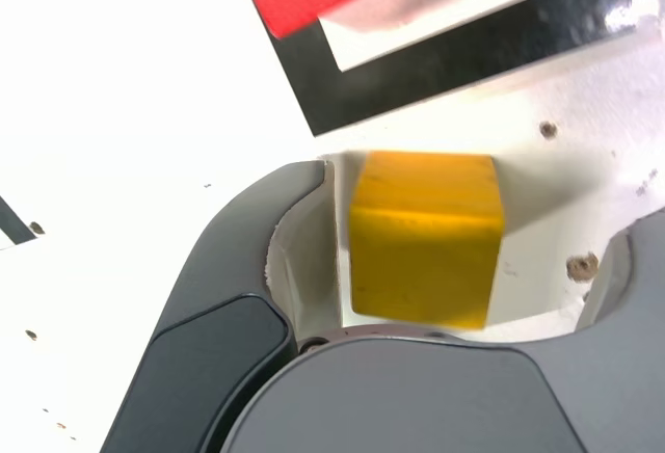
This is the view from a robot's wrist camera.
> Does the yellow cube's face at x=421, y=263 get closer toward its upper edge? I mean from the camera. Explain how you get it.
Normal (right, down, forward): x=-0.25, y=0.50, z=-0.83
Result: yes
